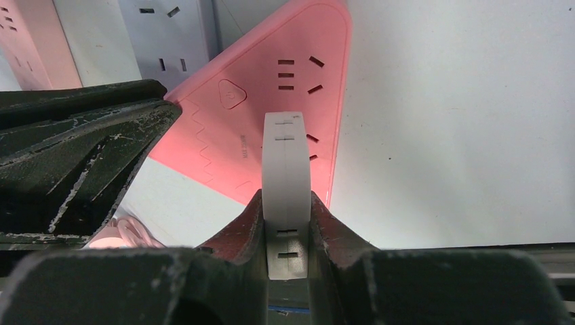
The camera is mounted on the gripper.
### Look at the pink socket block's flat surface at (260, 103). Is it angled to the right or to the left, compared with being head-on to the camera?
left

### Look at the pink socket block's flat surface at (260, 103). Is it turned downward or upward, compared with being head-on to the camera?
down

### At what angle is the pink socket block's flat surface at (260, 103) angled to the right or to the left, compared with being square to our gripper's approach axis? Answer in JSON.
{"direction": "left", "degrees": 5}

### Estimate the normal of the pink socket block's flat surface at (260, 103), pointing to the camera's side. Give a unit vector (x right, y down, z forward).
(-0.09, 0.61, -0.78)

